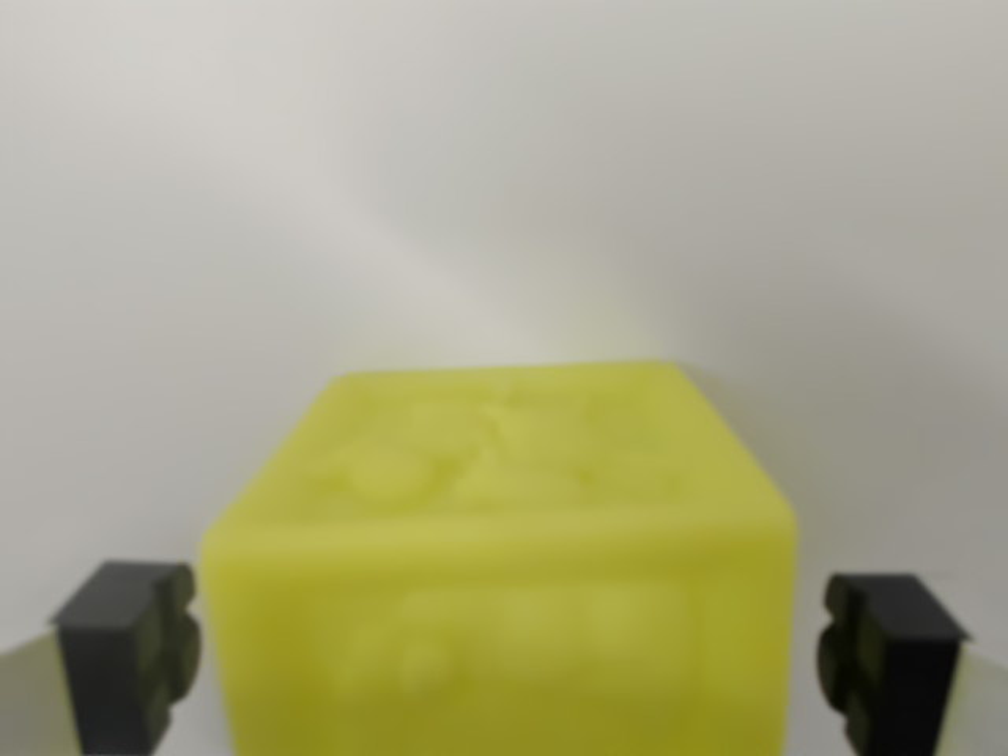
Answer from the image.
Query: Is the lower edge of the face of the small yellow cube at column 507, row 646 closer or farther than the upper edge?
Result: farther
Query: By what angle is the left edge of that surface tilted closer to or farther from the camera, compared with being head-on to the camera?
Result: 0°
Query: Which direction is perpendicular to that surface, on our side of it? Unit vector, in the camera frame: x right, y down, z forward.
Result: x=-0.01, y=0.21, z=-0.98
